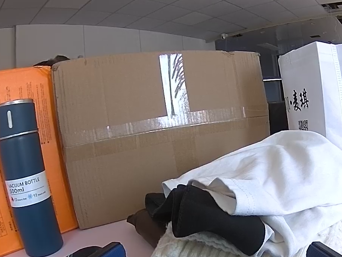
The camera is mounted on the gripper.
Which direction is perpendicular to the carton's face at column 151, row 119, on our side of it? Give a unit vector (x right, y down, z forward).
[0.37, -0.04, -0.93]

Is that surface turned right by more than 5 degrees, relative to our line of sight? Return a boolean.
true

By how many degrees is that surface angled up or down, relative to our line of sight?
up by 4 degrees

